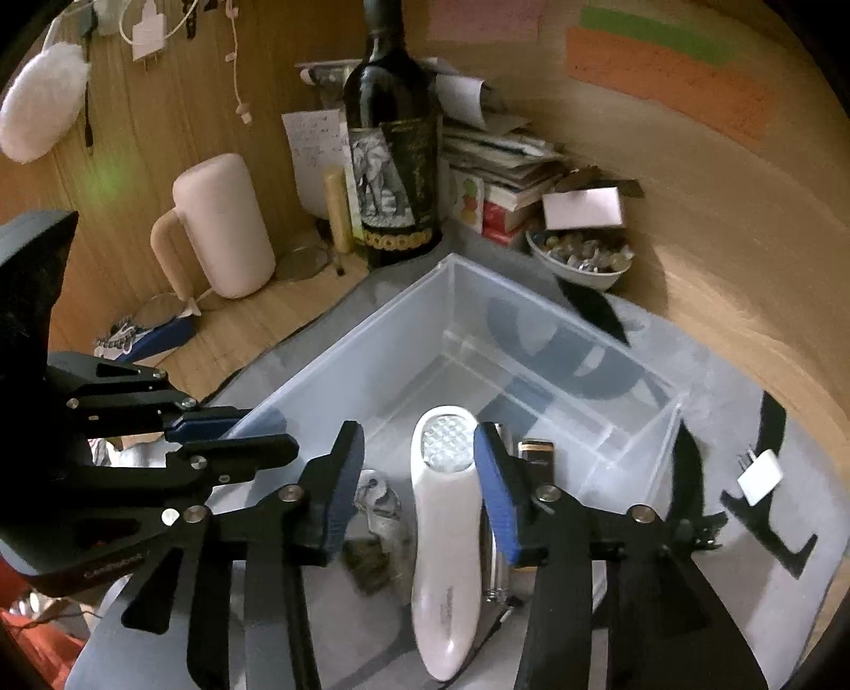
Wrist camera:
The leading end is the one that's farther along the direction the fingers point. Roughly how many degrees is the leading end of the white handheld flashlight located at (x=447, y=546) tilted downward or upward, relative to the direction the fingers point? 46° upward
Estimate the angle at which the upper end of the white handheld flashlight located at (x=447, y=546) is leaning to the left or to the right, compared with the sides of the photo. 3° to the left
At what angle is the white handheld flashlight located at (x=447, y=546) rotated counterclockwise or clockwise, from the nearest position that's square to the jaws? 3° counterclockwise
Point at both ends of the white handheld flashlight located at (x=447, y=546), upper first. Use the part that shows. (x=438, y=405) and (x=453, y=681)
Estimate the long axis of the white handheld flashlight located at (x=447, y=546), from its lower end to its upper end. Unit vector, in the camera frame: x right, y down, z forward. x=-0.06, y=-0.86, z=0.51
